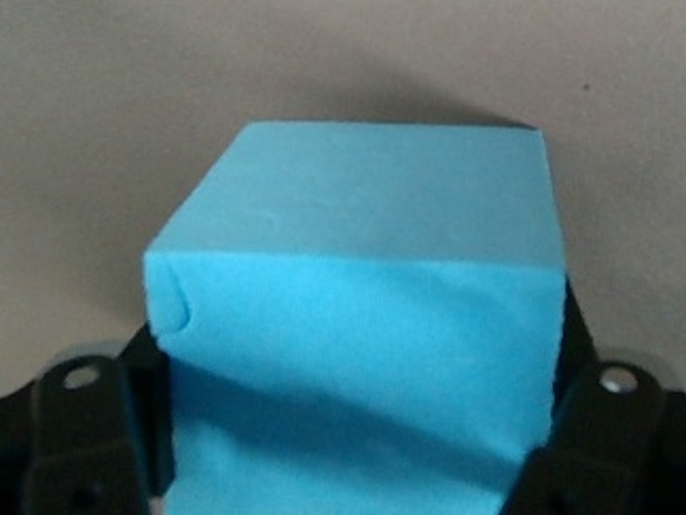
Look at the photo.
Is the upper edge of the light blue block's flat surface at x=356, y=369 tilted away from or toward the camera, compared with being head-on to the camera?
toward
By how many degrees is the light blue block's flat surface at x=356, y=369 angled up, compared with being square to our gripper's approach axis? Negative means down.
-5
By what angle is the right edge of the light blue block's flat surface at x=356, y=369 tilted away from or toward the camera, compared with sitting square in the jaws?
toward by 5 degrees
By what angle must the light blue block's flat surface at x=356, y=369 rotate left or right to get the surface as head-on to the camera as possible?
turn it right by 11 degrees
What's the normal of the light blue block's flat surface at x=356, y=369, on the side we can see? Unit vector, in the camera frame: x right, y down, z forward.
[-0.18, 0.44, -0.88]
